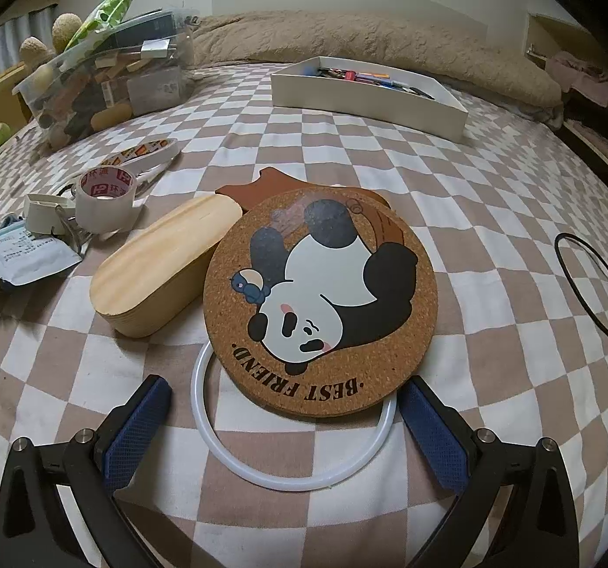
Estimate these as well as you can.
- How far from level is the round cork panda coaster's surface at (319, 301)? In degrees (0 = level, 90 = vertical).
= 18 deg
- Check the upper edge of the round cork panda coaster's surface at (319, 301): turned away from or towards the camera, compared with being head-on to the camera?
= away
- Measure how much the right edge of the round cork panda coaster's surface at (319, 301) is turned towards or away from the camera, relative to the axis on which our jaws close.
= towards by 6 deg
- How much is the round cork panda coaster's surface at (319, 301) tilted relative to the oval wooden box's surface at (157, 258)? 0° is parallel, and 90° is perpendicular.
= 17 deg
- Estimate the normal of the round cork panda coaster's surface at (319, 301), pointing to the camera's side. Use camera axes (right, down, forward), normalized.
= (-0.05, -0.34, -0.94)
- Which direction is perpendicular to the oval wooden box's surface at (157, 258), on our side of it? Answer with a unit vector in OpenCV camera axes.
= (0.05, -0.58, -0.81)
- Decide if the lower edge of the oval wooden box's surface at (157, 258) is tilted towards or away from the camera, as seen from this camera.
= towards
